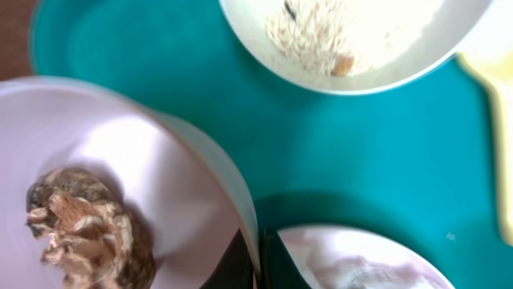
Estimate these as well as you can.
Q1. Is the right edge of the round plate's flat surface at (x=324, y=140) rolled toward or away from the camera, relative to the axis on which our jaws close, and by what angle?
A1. Toward by 9 degrees

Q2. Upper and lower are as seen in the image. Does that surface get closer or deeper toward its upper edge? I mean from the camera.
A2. Closer

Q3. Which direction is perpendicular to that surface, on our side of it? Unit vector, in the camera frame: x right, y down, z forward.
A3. (-0.15, 0.22, -0.96)

